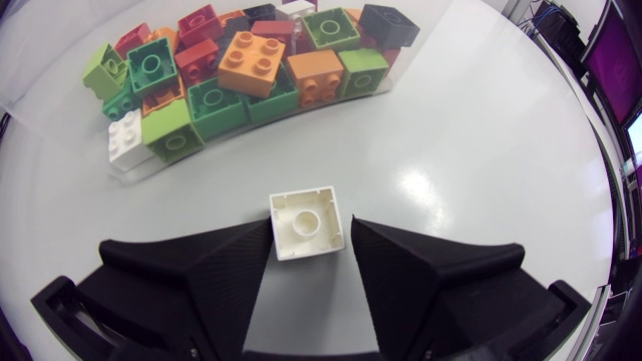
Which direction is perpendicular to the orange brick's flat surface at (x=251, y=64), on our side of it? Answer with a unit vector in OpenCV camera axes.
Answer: x=0.39, y=0.88, z=-0.26
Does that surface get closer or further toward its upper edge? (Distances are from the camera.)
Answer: Closer
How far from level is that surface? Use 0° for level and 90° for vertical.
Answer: 88 deg
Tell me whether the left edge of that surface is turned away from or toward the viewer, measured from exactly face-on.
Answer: Toward the viewer
